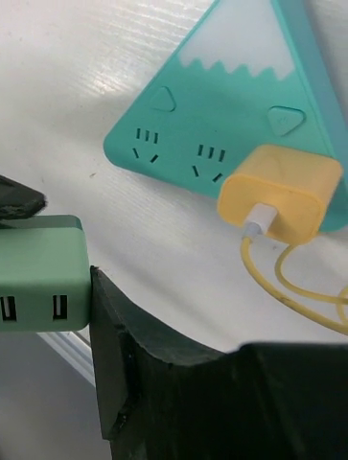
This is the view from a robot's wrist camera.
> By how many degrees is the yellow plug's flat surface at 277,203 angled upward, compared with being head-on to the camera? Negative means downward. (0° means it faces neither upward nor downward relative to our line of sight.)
-23
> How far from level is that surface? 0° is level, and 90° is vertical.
7 degrees.
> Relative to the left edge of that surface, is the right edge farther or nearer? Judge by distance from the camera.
Nearer.
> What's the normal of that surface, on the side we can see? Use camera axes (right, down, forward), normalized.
(-0.42, 0.43, -0.80)
